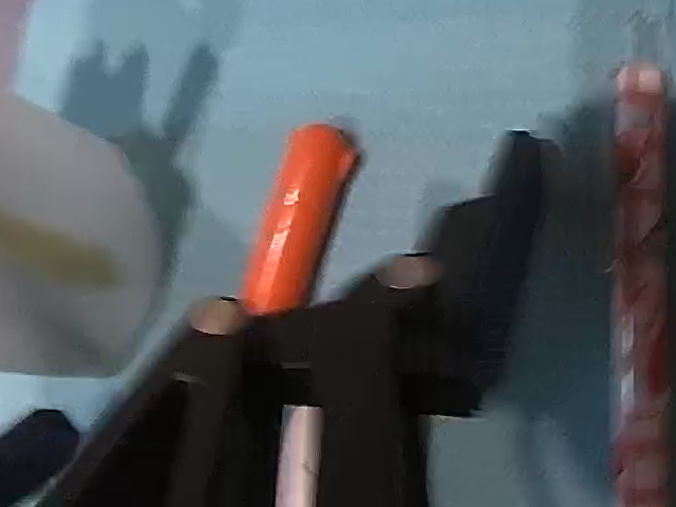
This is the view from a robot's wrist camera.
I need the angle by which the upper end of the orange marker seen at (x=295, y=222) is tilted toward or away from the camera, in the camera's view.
toward by 6 degrees
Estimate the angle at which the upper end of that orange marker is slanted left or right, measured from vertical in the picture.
right by 19 degrees
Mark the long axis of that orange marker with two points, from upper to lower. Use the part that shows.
(x=331, y=126) and (x=264, y=319)
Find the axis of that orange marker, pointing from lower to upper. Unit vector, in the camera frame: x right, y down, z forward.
[0.35, -0.93, -0.12]
